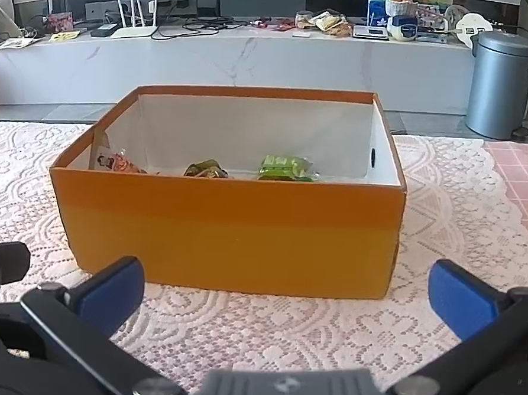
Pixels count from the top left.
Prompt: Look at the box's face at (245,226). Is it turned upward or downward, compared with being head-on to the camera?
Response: down

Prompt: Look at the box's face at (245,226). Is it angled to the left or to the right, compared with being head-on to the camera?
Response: left

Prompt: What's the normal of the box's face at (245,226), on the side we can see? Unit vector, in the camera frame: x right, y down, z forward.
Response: x=-0.12, y=0.54, z=-0.83

